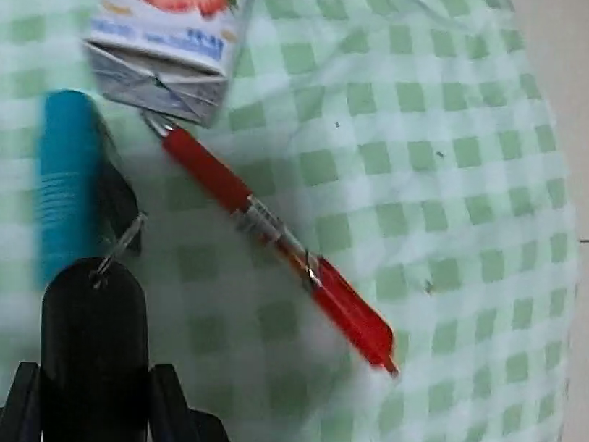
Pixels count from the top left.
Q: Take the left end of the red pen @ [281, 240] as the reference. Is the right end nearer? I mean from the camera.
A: no
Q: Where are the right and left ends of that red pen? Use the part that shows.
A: [402, 371] and [148, 121]
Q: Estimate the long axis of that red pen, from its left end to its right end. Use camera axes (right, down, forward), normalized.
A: x=0.72, y=0.68, z=0.16
